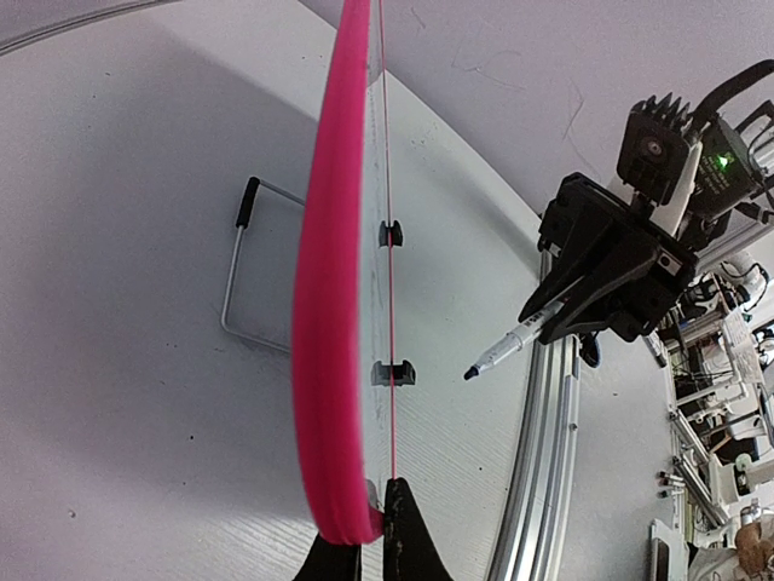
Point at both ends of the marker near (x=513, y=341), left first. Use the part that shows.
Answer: (x=464, y=379) and (x=561, y=301)
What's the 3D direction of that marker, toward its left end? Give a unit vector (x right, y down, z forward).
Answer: (-0.78, 0.40, -0.49)
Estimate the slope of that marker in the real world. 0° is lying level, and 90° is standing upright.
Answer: 17°
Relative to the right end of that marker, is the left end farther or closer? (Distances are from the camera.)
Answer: closer
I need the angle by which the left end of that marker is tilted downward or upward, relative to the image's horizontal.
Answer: down by 39°
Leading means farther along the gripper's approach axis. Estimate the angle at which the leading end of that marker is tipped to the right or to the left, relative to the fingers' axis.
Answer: right by 53°
